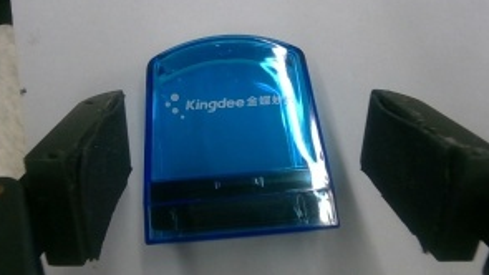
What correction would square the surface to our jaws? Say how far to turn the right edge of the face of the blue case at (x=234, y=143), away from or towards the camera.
Turn it 2° away from the camera
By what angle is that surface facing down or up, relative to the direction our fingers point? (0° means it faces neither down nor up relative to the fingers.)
35° up
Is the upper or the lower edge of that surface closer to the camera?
Lower
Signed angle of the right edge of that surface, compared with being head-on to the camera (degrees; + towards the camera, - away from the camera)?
-1
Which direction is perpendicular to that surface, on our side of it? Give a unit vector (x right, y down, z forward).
x=0.04, y=-0.26, z=-0.97
